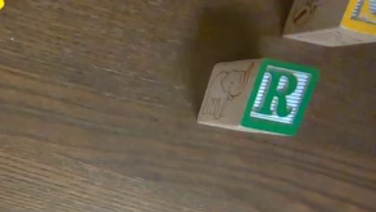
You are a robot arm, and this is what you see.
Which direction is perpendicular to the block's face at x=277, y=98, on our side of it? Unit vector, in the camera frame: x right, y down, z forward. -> x=0.54, y=0.06, z=-0.84
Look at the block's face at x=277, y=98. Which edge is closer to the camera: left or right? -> The left edge.
